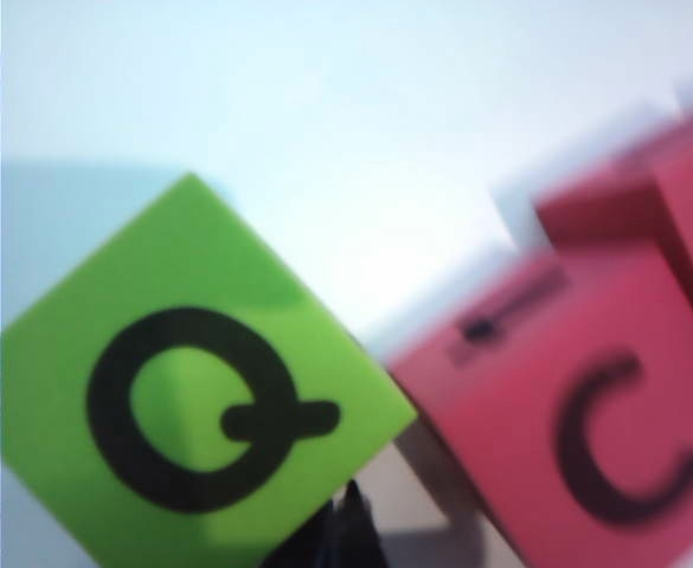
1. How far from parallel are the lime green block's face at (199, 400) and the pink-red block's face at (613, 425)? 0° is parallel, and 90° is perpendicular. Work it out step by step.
Normal (right, down, forward): [0.03, 0.02, -1.00]
Other normal: [0.10, 0.05, -0.99]
Result: 4 deg
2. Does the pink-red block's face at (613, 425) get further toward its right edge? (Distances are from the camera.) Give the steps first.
Normal (right, down, forward): [0.10, 0.05, -0.99]
Result: yep
